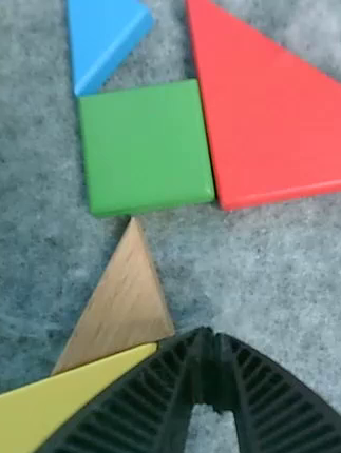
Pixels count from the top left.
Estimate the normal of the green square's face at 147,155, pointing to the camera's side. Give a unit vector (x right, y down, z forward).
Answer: (-0.14, -0.20, -0.97)
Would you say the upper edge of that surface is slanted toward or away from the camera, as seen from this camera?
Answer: Away from the camera
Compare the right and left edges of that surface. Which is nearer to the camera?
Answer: The right edge
